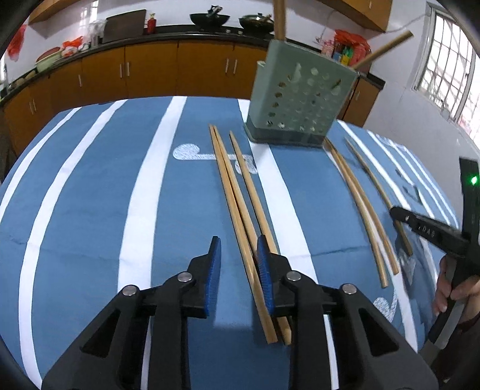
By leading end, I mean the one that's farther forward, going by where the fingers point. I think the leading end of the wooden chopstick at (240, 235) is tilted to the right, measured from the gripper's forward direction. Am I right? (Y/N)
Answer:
N
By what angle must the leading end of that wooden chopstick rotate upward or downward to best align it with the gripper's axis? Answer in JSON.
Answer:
{"turn": "down", "degrees": 36}
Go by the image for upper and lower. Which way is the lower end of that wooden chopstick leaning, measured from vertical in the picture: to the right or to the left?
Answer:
Right.
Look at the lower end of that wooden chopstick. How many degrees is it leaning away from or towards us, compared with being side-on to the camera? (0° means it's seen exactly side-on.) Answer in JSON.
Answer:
{"direction": "towards", "degrees": 38}
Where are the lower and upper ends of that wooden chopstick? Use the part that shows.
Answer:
(272, 343) and (211, 124)
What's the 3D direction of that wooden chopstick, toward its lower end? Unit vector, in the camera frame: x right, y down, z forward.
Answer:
(0.24, 0.77, -0.60)
